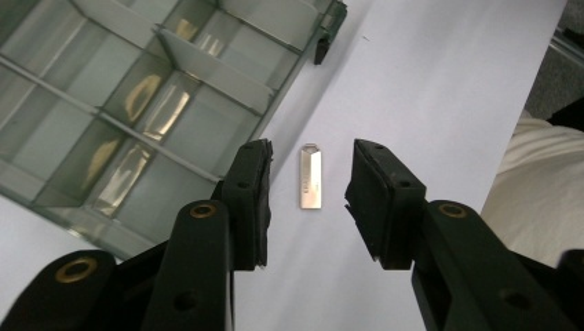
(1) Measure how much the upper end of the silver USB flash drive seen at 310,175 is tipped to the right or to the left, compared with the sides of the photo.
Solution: 0 degrees.
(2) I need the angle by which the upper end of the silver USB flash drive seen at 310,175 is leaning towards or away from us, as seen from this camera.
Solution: Away by 6 degrees.
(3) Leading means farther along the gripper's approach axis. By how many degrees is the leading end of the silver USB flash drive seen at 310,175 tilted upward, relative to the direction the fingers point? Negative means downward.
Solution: 65
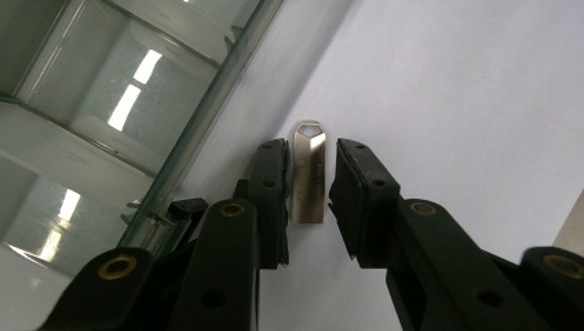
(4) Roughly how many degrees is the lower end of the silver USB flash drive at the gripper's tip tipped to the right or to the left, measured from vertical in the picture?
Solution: Left by 1 degree.
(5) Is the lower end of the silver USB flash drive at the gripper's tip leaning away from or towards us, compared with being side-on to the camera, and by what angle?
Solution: Away by 5 degrees.
